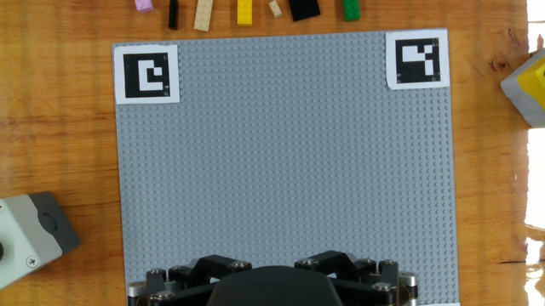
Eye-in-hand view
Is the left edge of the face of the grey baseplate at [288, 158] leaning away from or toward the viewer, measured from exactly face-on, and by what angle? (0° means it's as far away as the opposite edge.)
3° toward
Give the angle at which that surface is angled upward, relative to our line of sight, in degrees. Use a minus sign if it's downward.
-1
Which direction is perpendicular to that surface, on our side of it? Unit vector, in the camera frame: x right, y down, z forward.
(0.01, -0.01, -1.00)
